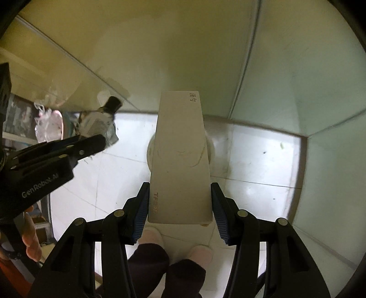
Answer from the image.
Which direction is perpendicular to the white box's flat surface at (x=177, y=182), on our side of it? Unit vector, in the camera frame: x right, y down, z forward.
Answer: (-0.01, -0.43, -0.90)
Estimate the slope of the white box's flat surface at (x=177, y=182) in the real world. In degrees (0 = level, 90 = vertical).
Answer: 20 degrees
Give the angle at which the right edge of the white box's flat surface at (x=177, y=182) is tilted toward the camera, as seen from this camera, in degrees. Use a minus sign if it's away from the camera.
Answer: 3
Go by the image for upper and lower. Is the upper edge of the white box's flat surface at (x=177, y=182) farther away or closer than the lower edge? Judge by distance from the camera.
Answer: Farther away
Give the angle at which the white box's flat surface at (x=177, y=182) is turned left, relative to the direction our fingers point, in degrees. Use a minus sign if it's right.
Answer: 3
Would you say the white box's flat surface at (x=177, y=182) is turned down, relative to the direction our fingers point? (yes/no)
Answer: No
